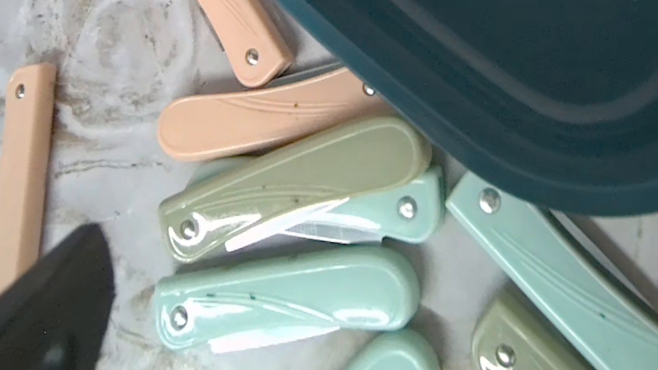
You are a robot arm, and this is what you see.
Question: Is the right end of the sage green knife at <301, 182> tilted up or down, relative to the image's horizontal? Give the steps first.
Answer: Ends: right <426, 135>; left <161, 233>
Result: up

